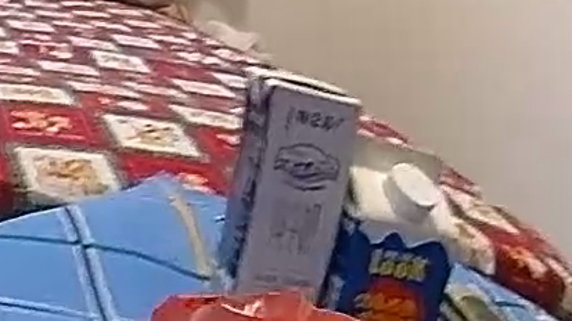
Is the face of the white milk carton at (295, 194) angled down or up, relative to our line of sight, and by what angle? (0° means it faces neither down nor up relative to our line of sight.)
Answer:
19° down
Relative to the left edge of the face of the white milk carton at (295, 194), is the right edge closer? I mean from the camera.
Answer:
no
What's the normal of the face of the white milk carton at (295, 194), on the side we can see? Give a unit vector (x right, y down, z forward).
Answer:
x=0.36, y=0.27, z=-0.89
